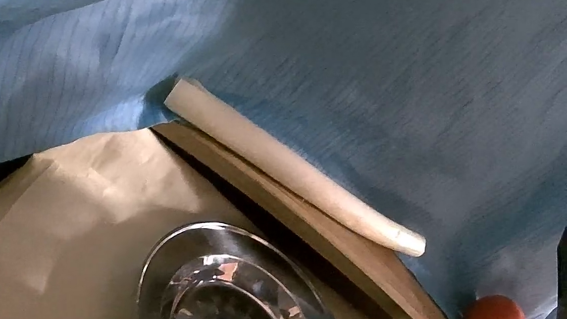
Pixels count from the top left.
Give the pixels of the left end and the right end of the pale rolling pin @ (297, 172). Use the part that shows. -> (168, 94) and (416, 263)
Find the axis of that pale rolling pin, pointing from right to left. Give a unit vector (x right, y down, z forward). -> (-0.77, -0.50, -0.40)
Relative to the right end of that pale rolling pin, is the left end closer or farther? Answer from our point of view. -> Closer
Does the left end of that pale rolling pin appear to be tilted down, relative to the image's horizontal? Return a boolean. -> False
